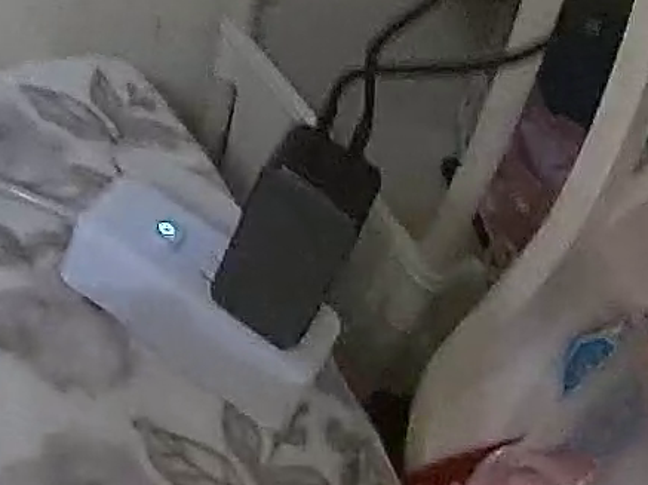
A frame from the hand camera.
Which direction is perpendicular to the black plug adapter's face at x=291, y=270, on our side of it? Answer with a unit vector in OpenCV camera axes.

(-0.21, 0.54, -0.82)

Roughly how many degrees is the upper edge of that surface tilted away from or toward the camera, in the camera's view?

toward by 35 degrees

